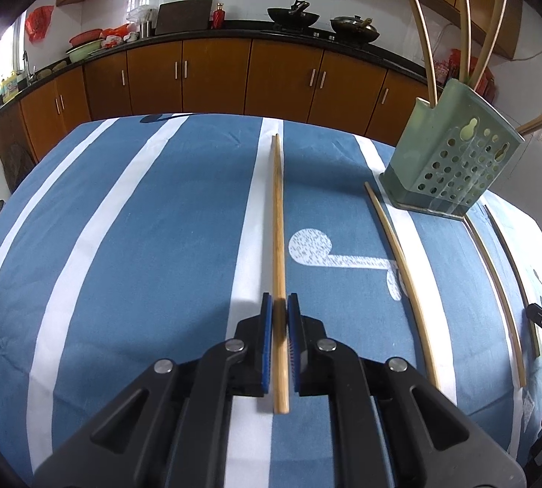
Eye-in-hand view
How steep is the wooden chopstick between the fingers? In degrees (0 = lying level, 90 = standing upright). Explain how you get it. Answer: Ends: upper x=276, y=133; lower x=281, y=414
Axis, lower to upper (right, down, forward): (0.01, -0.77, 0.64)
Up: (0.13, -0.60, -0.79)
Result: 3 deg
